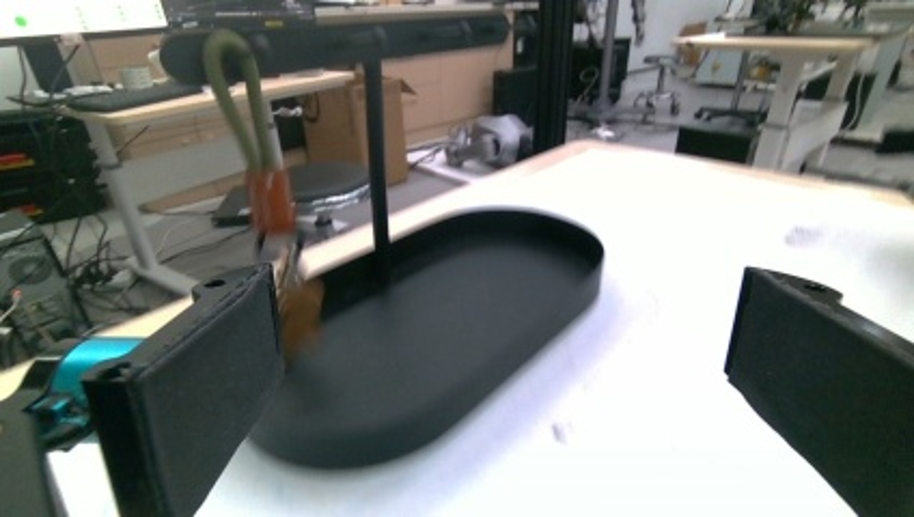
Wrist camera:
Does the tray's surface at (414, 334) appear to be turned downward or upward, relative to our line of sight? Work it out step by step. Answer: Normal (right, down, forward): (-0.03, -0.88, -0.48)
Result: Upward
